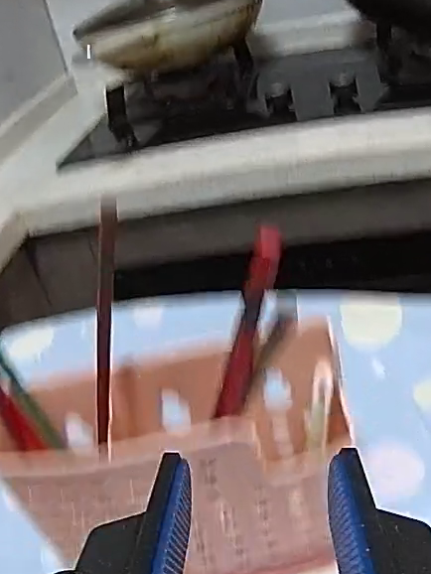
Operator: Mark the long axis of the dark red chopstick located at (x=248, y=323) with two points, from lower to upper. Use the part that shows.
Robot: (x=225, y=420) and (x=272, y=226)
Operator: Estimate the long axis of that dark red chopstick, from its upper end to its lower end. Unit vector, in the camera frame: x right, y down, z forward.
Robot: x=-0.15, y=0.78, z=0.61
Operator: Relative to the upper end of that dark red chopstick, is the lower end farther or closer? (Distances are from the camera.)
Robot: farther
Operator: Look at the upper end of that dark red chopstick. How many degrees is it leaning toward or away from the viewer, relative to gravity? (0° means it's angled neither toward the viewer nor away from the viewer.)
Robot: toward by 7°
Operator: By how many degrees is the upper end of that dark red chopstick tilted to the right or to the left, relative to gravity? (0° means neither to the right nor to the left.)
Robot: right by 21°
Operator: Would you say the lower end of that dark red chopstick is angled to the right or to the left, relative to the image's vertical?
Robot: left
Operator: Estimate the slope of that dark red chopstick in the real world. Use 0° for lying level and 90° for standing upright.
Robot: 68°
